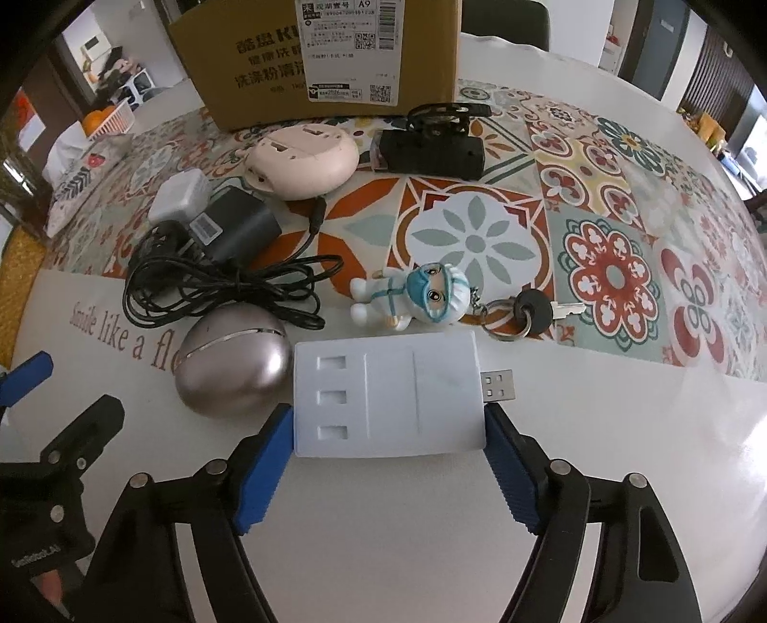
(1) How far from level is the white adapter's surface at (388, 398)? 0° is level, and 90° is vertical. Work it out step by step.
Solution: Normal (right, down, forward): (-0.12, -0.41, -0.90)
Up: (-0.09, -0.39, -0.92)
Result: 2°
